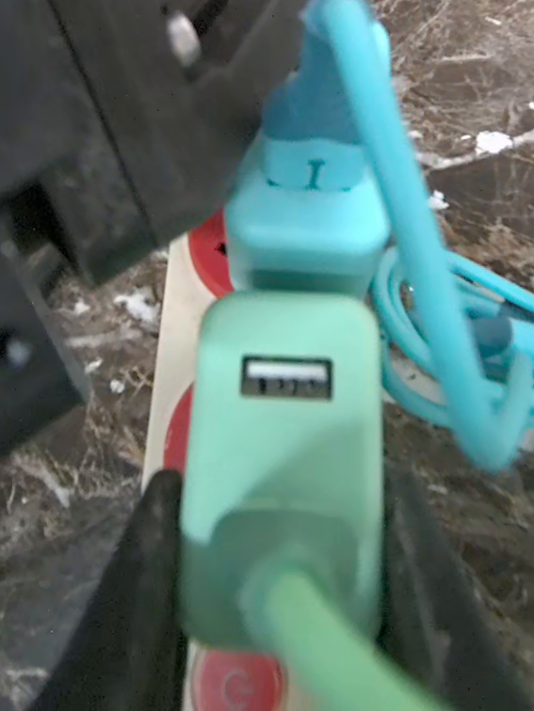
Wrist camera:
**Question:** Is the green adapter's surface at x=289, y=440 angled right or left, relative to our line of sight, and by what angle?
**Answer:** 2 deg right.

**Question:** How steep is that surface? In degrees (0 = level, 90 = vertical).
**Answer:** 10 deg.

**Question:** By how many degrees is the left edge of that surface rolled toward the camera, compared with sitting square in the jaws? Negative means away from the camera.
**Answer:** 1

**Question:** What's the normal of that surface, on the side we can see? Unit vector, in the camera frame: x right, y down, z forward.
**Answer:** (-0.01, -0.08, -1.00)

